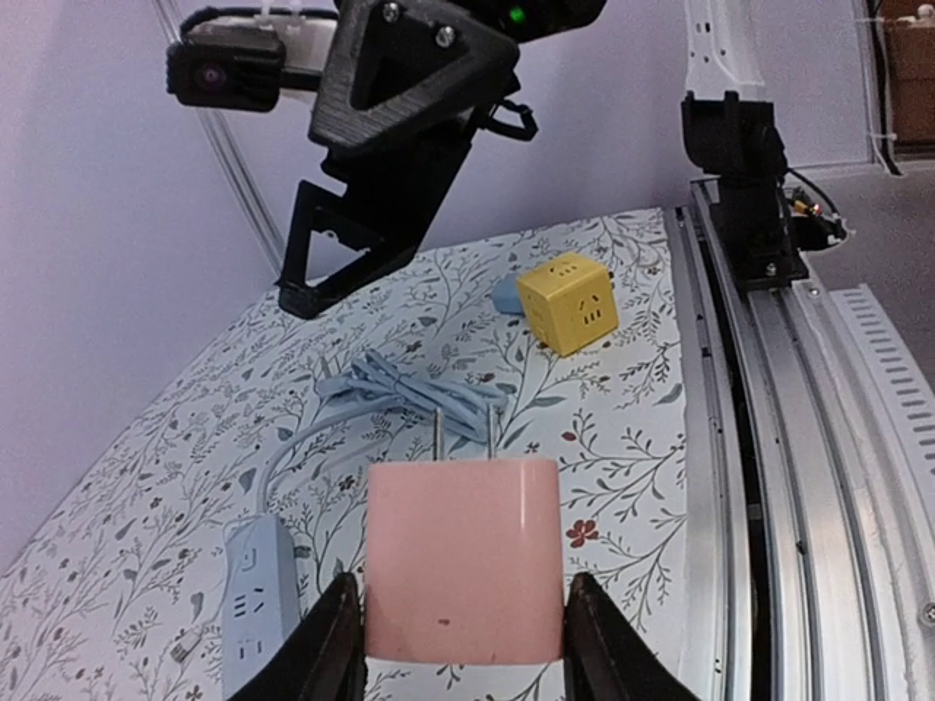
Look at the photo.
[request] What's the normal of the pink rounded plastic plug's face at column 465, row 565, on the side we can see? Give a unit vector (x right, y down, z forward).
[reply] [-0.15, -0.42, -0.89]
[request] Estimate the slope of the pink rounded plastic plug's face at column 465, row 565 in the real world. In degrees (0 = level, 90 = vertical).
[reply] 33 deg.
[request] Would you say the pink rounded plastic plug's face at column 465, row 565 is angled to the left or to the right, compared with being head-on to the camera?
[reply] Left.
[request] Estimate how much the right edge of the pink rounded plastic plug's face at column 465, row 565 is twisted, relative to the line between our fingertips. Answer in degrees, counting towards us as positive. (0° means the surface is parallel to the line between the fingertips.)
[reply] 9
